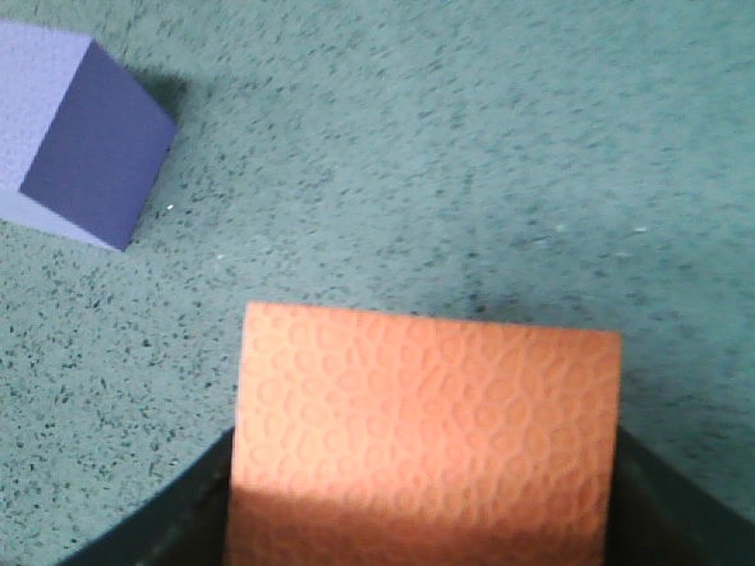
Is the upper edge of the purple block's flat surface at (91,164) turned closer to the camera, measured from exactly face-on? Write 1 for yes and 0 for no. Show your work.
Normal (right, down, forward): [0.94, 0.26, -0.23]
Result: 1
